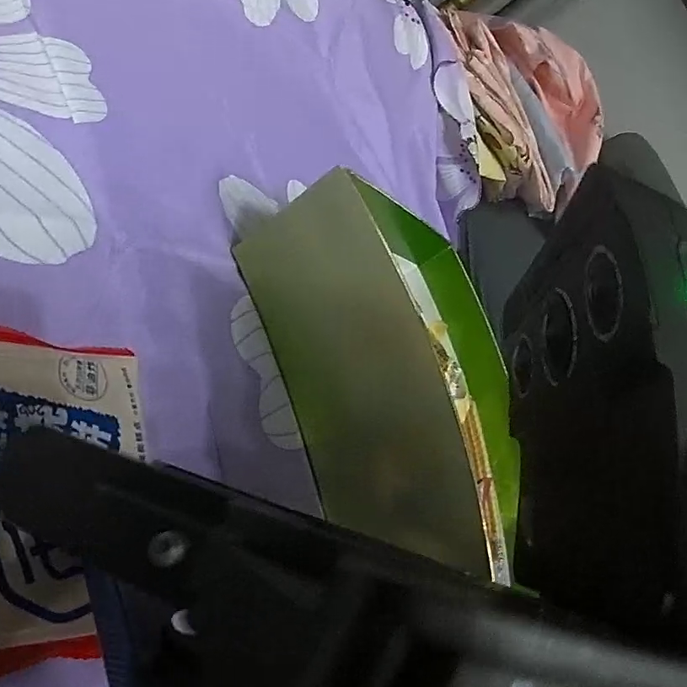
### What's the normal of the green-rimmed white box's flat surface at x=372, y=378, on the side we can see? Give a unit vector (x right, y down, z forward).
[-0.45, 0.00, -0.89]

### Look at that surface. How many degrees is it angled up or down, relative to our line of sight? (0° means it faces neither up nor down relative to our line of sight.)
3° down

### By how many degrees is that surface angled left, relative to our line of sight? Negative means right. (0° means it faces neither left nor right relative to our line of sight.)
23

